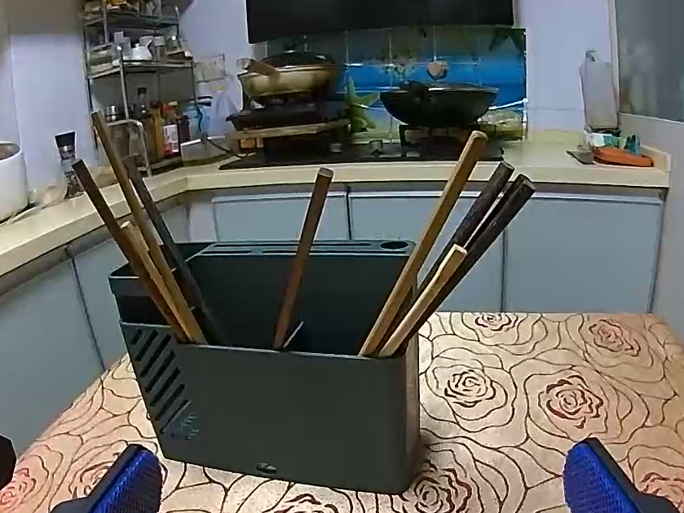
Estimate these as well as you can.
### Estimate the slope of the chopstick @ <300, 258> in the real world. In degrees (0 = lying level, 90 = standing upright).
59°

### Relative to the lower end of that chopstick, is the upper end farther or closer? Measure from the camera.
closer

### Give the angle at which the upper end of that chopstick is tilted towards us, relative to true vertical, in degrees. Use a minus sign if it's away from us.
27

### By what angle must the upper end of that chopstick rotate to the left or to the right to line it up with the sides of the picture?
turn it 16° to the left

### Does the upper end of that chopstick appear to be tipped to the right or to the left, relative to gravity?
to the right

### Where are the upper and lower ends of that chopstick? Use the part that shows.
<327, 168> and <276, 349>

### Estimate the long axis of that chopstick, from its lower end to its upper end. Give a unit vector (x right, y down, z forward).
(0.26, -0.71, -0.65)

